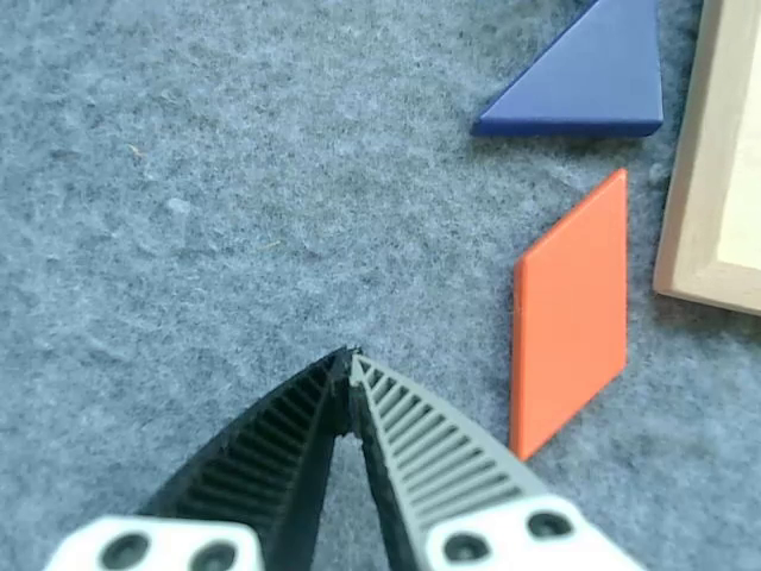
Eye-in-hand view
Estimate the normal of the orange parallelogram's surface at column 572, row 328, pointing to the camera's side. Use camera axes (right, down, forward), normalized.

x=0.03, y=-0.07, z=-1.00

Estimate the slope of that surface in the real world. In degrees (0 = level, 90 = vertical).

2°.

